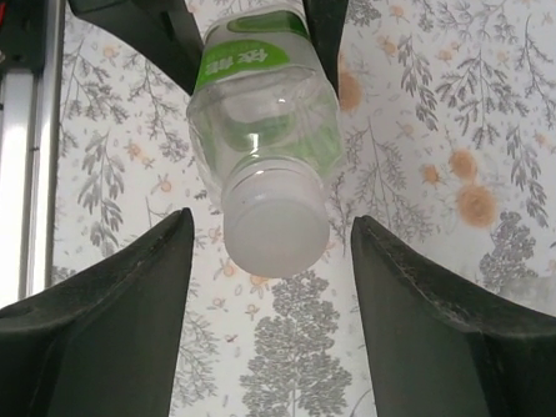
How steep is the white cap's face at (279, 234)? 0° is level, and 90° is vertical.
45°

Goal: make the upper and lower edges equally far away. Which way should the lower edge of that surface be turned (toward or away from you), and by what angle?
turn it toward me by 35°

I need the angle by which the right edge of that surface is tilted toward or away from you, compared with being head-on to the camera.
away from me by 3°

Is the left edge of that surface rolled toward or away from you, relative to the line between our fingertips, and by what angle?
toward me by 2°

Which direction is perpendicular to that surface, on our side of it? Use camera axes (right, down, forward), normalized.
[0.04, 0.53, -0.85]

